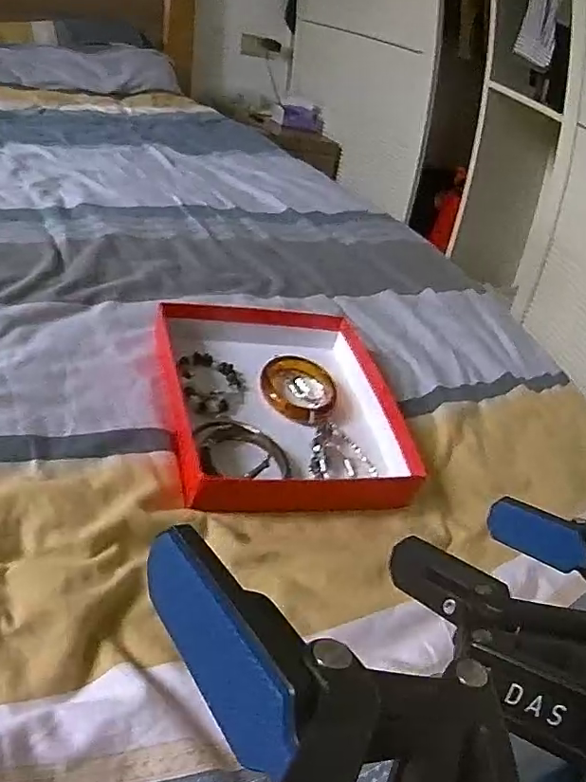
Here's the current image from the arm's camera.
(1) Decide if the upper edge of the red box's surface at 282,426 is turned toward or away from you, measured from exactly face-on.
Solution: Away
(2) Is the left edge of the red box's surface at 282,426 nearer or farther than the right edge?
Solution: Nearer
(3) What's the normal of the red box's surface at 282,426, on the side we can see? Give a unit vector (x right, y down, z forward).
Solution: [0.35, -0.75, -0.56]
